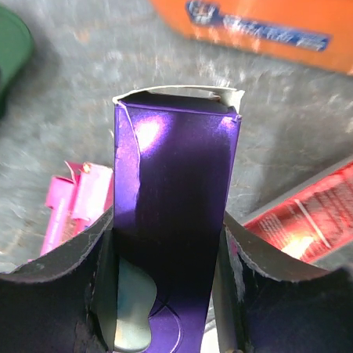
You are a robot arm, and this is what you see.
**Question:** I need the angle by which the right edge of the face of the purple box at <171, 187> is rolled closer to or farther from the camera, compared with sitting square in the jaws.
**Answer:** 4° closer

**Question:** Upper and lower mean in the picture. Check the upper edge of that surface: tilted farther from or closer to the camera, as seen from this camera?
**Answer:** closer

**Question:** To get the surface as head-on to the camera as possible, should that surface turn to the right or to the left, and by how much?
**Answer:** turn it 4° right

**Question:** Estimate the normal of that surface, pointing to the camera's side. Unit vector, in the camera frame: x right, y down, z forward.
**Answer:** (-0.05, 0.31, -0.95)

